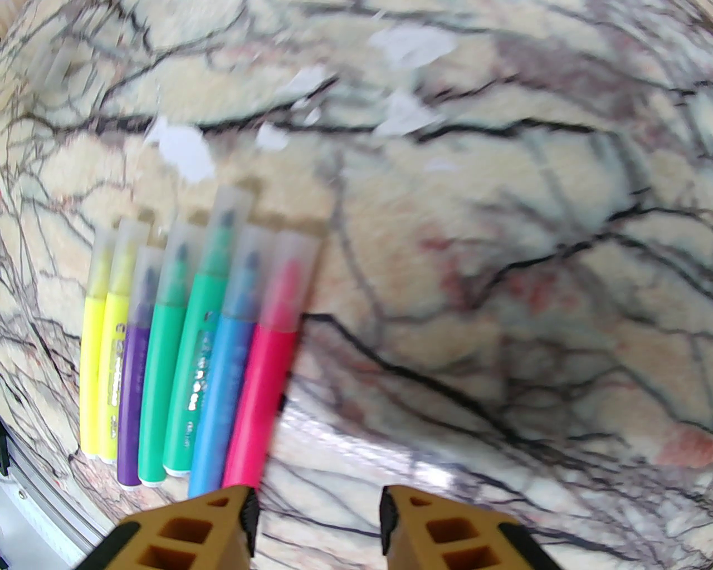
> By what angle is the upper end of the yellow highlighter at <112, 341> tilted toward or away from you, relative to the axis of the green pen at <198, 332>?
1 degree toward.
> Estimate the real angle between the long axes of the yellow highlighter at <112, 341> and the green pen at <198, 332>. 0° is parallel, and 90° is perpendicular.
2 degrees.
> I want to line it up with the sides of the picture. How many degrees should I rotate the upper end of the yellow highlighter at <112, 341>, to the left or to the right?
Turn it 6 degrees left.
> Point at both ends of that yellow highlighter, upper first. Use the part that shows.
<133, 219> and <108, 462>
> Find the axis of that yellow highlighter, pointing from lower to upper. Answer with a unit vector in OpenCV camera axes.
x=0.23, y=-0.97, z=-0.02
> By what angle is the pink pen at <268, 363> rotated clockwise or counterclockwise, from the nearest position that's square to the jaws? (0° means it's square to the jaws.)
16 degrees CW.
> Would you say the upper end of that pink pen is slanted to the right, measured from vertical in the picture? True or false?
True.
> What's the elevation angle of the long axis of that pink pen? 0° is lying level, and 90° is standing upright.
2 degrees.
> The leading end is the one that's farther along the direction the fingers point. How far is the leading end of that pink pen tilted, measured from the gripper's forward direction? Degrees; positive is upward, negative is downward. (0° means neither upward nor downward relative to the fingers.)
66
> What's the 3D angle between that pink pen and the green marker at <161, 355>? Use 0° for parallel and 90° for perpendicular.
2 degrees.
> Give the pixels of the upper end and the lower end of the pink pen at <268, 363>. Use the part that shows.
<300, 233> and <239, 491>
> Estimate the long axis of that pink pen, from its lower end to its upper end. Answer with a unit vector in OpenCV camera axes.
x=0.25, y=-0.97, z=-0.02
